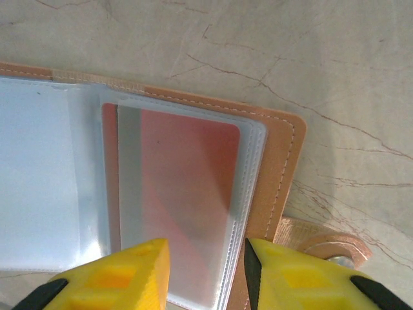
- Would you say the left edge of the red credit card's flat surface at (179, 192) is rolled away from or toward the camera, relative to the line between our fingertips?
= Away.
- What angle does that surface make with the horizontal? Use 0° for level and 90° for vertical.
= 4 deg.
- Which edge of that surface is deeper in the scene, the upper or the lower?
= Lower.
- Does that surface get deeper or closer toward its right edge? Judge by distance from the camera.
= Closer.
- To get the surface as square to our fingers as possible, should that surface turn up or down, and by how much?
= Turn it 6 deg down.
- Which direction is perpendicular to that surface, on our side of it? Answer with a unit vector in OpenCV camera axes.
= x=-0.23, y=0.33, z=-0.92
